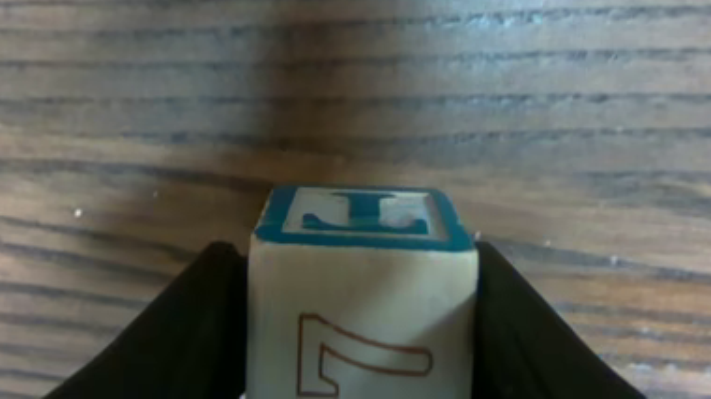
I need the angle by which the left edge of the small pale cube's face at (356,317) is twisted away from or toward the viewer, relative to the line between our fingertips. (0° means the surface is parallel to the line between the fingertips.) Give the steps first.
Normal (right, down, forward): (-0.02, 0.27, -0.96)
Line between the fingertips: (1.00, 0.01, 0.04)
Result: away by 3 deg
